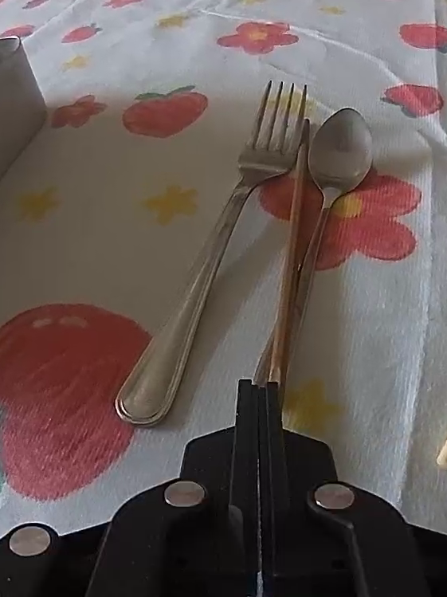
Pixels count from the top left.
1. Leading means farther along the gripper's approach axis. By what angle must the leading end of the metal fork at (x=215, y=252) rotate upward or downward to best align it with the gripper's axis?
Turn it down by 39 degrees
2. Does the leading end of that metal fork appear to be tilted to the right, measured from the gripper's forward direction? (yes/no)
Yes
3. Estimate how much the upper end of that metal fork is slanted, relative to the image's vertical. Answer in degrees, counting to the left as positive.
-26
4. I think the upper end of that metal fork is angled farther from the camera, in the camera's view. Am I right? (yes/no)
Yes
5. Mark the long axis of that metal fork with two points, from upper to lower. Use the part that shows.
(x=300, y=83) and (x=134, y=424)
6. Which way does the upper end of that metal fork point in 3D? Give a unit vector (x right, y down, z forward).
[0.35, -0.79, 0.50]
